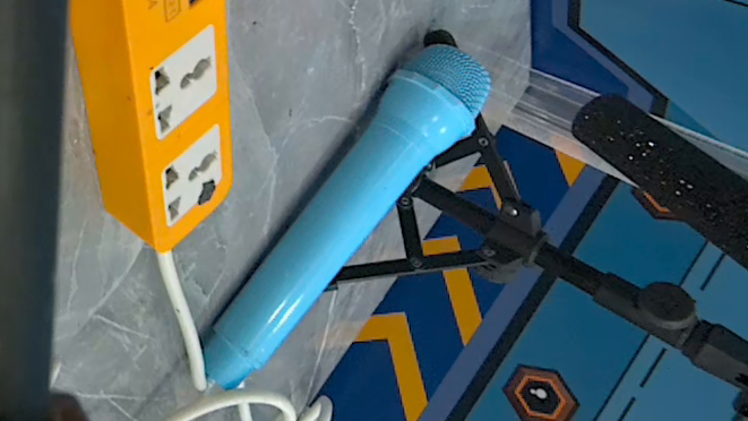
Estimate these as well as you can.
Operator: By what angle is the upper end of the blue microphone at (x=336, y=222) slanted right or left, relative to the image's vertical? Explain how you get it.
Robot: Ends: upper (x=467, y=55); lower (x=210, y=380)
Result: right by 38 degrees
